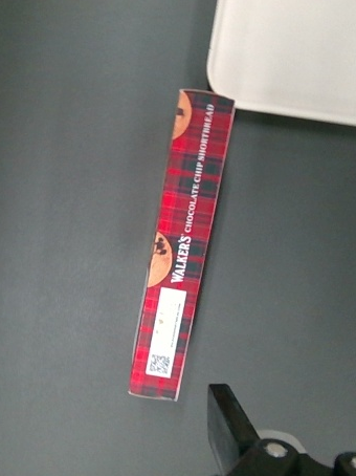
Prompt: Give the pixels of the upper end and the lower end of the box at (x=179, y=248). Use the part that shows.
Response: (x=207, y=92) and (x=151, y=399)

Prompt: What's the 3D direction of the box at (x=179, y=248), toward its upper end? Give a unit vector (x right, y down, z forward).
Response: [0.17, -0.98, -0.09]

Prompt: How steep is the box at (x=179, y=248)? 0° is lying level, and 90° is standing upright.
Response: 0 deg

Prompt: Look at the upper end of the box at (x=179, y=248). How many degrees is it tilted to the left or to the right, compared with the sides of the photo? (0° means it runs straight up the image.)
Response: 10 deg to the right

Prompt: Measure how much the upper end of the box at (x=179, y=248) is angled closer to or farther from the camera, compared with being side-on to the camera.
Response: 8 deg closer to the camera

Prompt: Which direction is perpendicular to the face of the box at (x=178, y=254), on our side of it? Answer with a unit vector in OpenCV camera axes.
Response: [0.08, 0.11, -0.99]

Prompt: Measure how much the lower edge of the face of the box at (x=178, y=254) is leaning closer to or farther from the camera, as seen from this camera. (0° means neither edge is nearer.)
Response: 9 deg farther from the camera

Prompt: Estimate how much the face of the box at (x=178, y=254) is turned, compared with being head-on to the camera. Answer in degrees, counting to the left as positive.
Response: -5

